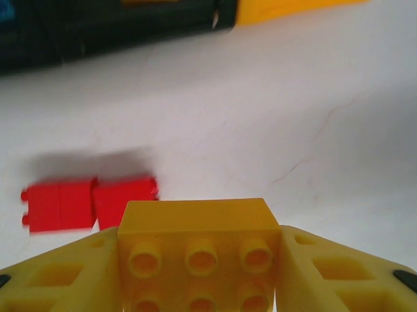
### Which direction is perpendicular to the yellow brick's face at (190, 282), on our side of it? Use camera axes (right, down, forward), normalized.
x=0.10, y=0.27, z=-0.96

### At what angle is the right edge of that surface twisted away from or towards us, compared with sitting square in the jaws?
Away by 4°

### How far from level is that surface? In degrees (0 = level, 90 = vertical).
12°

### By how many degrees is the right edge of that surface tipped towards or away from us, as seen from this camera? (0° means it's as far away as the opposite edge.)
Away by 3°

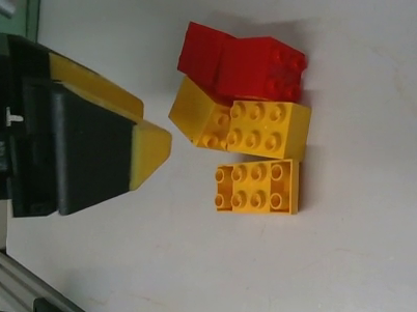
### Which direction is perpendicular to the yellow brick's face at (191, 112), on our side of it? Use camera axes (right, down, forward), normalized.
x=-0.75, y=-0.10, z=-0.66

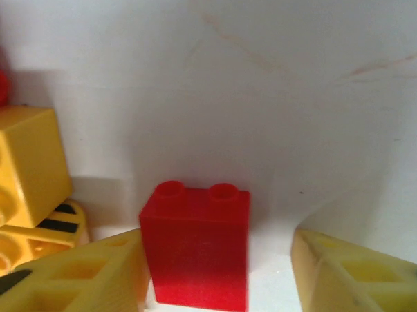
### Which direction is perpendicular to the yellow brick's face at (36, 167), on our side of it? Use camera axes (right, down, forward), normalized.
x=0.98, y=0.10, z=-0.17

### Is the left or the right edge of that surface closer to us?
Left

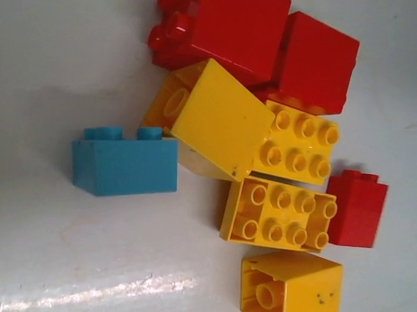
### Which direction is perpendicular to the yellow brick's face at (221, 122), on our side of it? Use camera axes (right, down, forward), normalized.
x=0.56, y=0.05, z=-0.83

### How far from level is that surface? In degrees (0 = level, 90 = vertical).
1°

